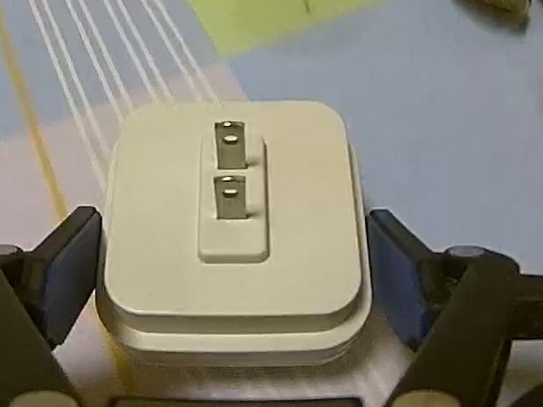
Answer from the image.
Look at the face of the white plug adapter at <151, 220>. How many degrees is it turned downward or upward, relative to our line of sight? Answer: up by 28 degrees
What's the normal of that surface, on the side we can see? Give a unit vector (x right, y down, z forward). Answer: x=0.01, y=-0.49, z=-0.87
